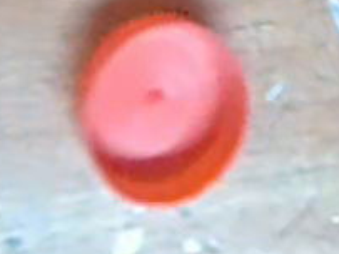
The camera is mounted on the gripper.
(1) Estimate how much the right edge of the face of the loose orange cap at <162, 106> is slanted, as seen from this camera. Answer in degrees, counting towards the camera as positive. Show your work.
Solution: Normal (right, down, forward): (0.37, 0.35, -0.86)
Result: -23
